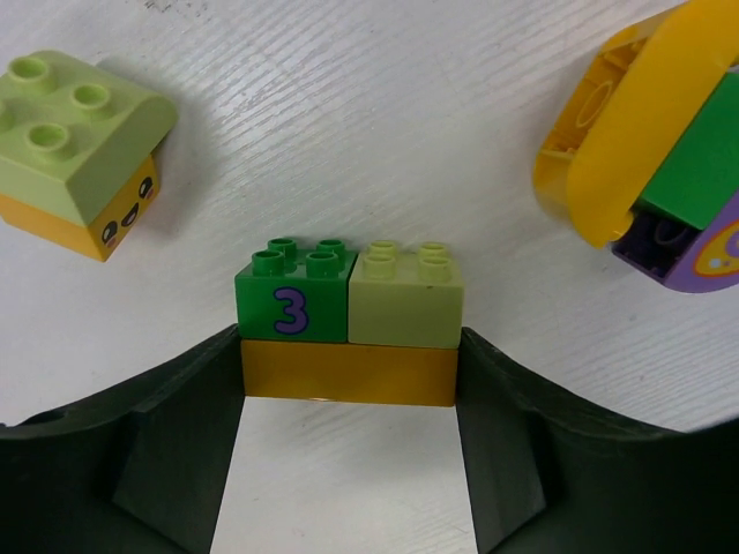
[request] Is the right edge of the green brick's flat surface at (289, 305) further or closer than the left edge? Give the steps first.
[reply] Normal (right, down, forward): [-0.08, 0.31, -0.95]
Result: Closer.
